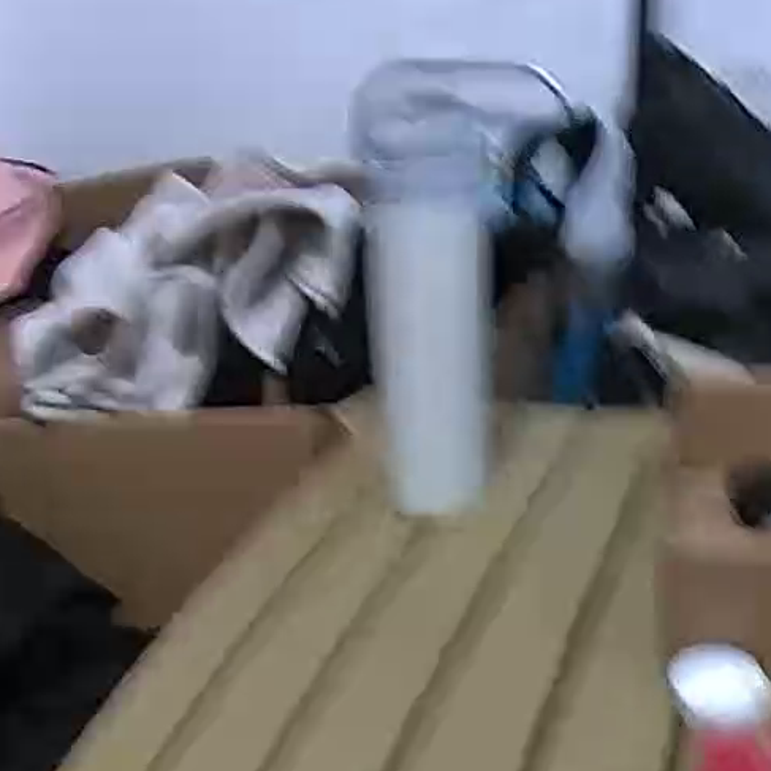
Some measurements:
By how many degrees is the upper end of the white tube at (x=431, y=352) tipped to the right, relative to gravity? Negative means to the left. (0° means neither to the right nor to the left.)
-1
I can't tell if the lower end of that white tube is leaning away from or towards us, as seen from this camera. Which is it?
Away.
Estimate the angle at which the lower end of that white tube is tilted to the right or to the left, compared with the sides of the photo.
3 deg right.
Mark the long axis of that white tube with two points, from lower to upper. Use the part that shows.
(x=443, y=514) and (x=427, y=190)
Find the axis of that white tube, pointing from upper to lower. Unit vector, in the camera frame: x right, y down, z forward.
[0.12, 0.93, 0.34]
